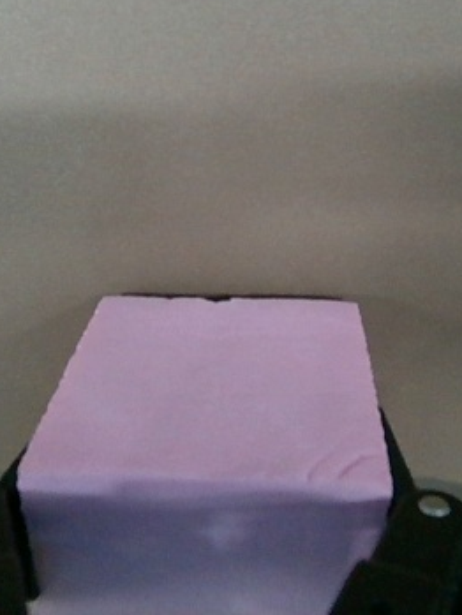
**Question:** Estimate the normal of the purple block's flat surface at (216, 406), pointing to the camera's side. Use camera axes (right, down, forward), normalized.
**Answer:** (0.01, -0.84, -0.55)

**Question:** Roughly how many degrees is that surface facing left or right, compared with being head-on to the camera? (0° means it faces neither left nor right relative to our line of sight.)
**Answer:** 0 deg.

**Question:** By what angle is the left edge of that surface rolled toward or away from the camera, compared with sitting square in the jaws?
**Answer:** Toward the camera by 3 deg.

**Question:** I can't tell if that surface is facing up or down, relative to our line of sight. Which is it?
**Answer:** Up.

